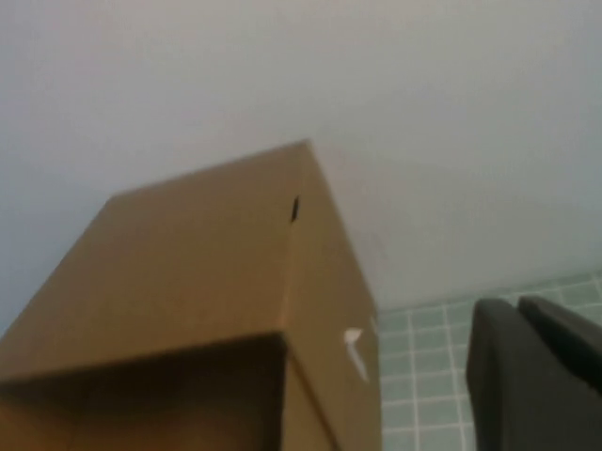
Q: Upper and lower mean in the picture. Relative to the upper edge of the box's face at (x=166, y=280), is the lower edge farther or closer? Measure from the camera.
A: Closer
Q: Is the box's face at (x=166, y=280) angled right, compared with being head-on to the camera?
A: Nope
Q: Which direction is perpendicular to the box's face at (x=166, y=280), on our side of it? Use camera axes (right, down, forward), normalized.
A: (-0.33, -0.81, -0.48)
